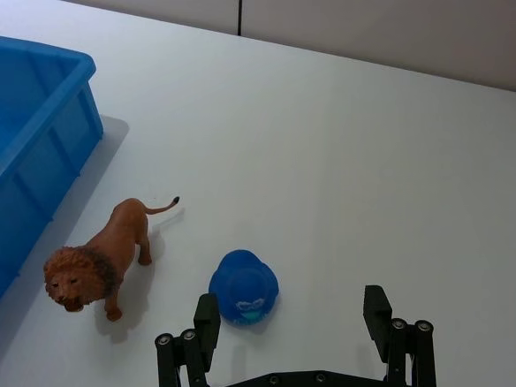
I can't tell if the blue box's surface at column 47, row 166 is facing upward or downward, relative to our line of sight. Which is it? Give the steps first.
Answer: Normal (right, down, forward): x=0.98, y=0.19, z=0.02
Result: downward
